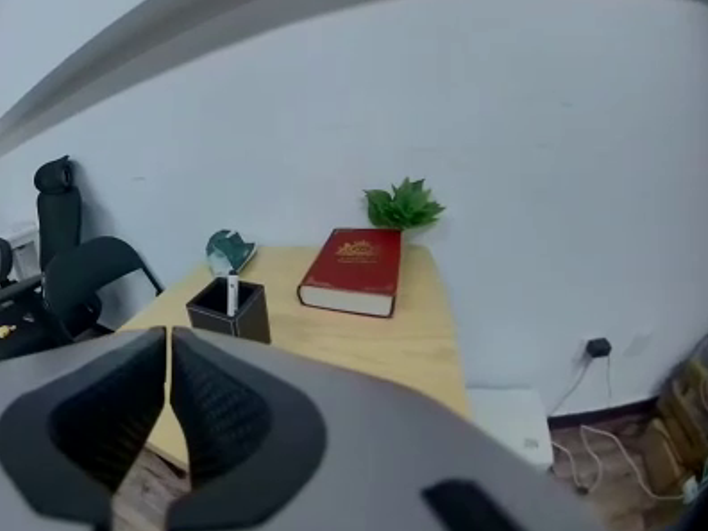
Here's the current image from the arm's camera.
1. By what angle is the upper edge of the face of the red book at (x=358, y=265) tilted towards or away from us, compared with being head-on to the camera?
Away by 60 deg.
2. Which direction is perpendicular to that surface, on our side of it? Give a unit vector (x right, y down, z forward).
x=-0.04, y=-0.87, z=-0.50
